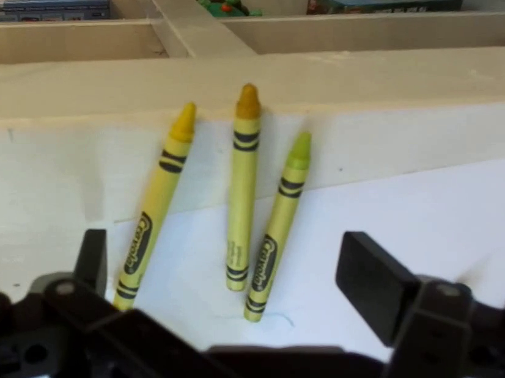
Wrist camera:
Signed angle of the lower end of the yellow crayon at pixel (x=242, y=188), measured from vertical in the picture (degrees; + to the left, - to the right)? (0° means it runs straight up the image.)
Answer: 4
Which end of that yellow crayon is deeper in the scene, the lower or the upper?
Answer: Lower.
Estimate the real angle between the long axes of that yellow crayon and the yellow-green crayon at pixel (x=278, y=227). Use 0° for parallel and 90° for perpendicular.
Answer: 9 degrees.
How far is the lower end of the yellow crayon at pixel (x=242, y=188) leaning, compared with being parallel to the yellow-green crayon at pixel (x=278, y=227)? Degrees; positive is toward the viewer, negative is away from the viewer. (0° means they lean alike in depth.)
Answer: -6
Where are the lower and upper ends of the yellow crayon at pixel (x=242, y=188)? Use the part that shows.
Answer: (x=235, y=290) and (x=250, y=83)
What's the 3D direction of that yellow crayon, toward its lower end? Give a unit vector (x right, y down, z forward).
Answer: [-0.07, 0.83, 0.56]
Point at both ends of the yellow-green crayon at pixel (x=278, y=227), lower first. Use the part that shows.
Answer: (x=250, y=321) and (x=306, y=132)
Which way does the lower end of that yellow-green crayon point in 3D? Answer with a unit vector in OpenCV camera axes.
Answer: [-0.20, 0.86, 0.47]
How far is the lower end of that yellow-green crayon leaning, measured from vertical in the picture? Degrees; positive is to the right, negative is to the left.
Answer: -17
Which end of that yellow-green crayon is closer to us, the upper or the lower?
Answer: Upper.
